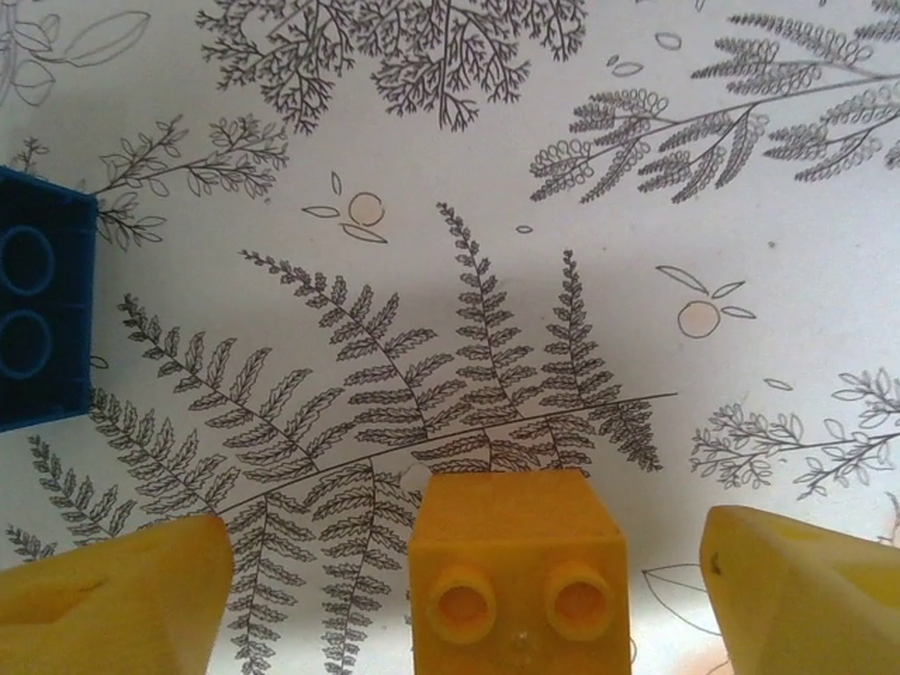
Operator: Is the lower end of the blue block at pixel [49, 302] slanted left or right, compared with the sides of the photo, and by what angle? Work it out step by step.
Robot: Ends: lower [48, 427]; upper [50, 174]
Result: Left by 1 deg.
